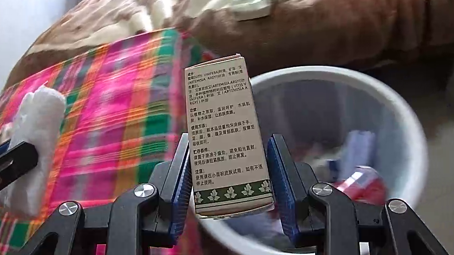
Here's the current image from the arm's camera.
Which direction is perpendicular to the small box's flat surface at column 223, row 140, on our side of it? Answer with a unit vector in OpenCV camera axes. (-0.18, -0.35, -0.92)
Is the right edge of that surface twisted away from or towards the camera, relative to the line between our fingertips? towards
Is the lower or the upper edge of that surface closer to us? lower
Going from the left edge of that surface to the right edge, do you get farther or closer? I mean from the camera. closer
